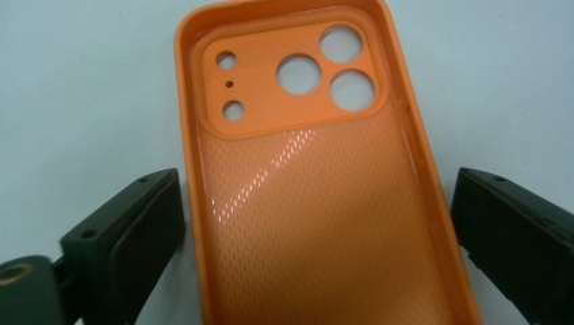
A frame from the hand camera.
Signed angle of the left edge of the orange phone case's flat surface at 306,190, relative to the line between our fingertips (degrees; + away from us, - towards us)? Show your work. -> Normal (right, down, forward): [0.01, -0.22, -0.98]
Line between the fingertips: [1.00, 0.00, 0.00]
Result: -1
